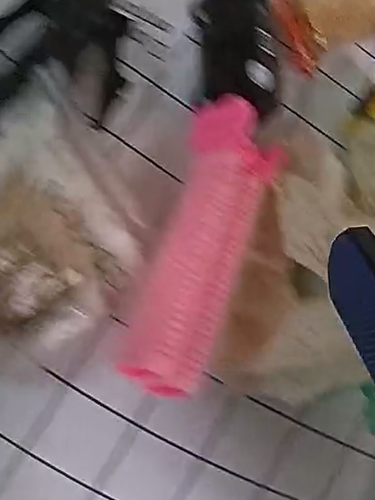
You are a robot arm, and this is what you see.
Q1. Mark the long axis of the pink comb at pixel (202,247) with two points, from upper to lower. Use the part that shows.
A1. (241,97) and (156,395)

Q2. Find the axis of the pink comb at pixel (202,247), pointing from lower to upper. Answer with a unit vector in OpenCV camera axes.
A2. [0.26, -0.93, 0.24]

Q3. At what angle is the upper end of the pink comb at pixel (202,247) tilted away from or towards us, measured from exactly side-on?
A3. away by 16°

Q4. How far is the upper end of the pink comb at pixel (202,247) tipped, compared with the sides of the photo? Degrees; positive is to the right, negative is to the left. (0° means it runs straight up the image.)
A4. 16

